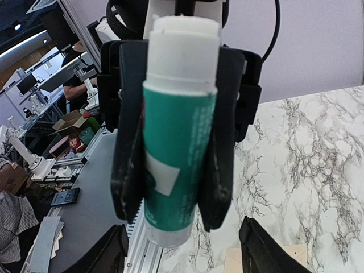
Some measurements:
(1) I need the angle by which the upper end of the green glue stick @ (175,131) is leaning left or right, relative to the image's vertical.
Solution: 3° right
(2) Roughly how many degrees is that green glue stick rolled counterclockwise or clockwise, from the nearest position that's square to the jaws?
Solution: 4° clockwise
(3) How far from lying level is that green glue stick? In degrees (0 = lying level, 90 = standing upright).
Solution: 61°
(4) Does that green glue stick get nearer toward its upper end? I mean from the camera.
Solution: yes
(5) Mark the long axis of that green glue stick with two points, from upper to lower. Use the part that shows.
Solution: (182,15) and (168,247)
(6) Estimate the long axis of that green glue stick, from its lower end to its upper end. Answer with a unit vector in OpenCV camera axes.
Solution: [0.07, -0.91, -0.41]
